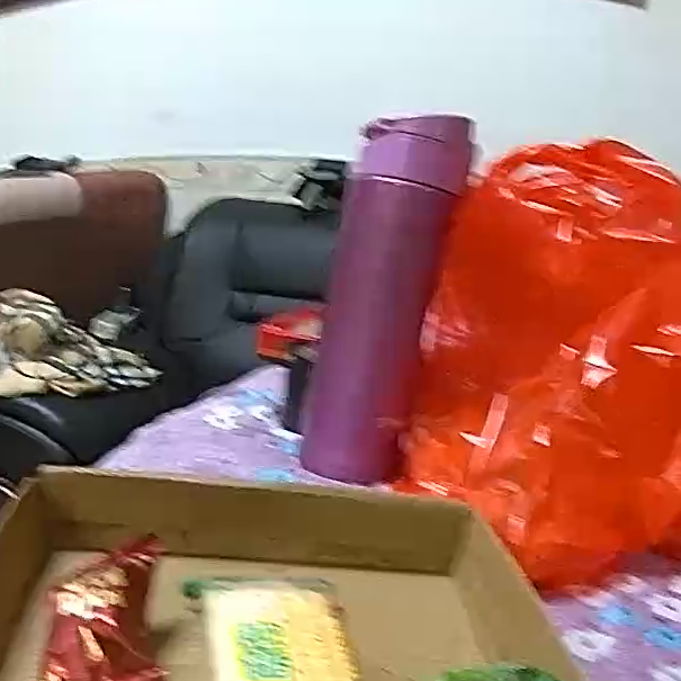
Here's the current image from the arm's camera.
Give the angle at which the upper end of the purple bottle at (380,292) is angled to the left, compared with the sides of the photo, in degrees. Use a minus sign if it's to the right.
-13
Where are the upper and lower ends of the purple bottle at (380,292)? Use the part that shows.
(427,107) and (338,481)
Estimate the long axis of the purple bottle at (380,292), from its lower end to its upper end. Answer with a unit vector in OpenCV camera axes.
[0.20, -0.98, -0.08]
